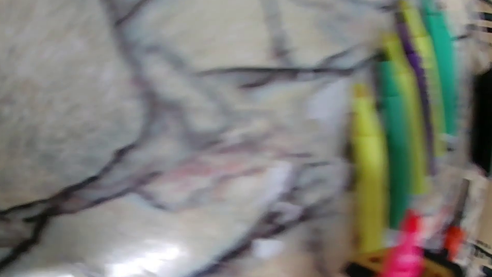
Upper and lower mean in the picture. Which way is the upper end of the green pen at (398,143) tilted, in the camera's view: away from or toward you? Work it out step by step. Ends: upper (383,59); lower (401,229)
Axis, lower to upper (right, down, forward): [-0.29, -0.90, -0.32]
Result: Toward.
